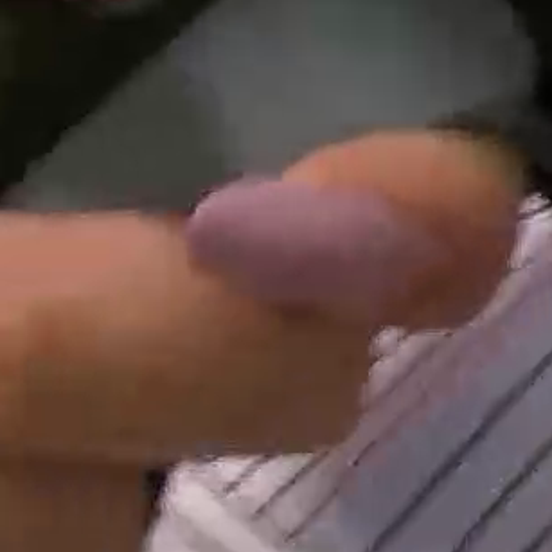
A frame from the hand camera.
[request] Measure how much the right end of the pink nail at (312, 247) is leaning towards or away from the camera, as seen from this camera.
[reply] away from the camera by 6°
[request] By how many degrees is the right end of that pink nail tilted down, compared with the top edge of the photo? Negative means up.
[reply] 12
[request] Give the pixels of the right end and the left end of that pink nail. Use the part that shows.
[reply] (438, 273) and (187, 221)
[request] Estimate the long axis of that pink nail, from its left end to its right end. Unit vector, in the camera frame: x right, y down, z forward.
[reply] [0.98, 0.18, 0.08]
